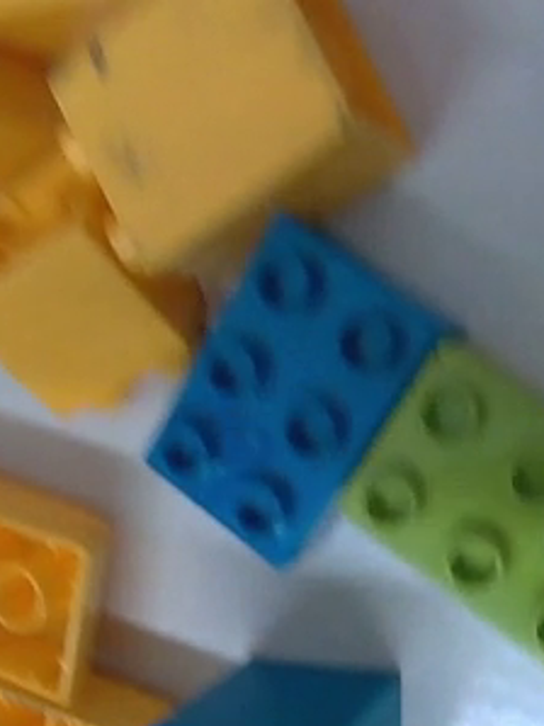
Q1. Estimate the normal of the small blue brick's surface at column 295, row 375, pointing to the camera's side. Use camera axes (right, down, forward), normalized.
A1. [-0.39, 0.01, -0.92]

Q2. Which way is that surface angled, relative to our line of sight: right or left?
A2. Left.

